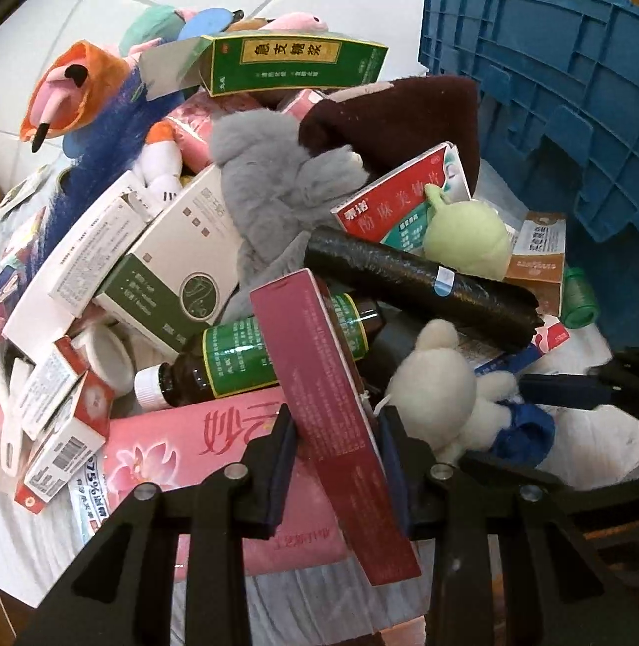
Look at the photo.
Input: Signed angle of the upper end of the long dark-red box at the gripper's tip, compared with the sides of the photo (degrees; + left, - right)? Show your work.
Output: Ends: upper column 279, row 277; lower column 395, row 585
Result: 21
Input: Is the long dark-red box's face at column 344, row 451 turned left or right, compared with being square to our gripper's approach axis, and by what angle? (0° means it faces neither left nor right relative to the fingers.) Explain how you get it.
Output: Normal (right, down, forward): x=-0.18, y=-0.01, z=-0.98
Fingers: x=0.04, y=-0.22, z=0.97
Result: 9° left.
